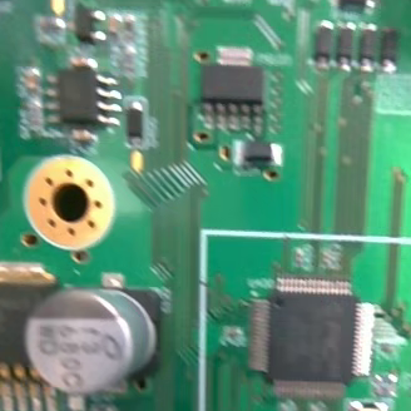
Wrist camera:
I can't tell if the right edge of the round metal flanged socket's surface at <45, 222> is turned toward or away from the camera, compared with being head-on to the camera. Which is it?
Toward the camera.
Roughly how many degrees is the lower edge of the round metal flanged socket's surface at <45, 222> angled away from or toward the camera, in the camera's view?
Toward the camera by 7°.
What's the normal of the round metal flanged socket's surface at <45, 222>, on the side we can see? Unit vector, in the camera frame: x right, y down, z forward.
(-0.15, -0.16, -0.97)
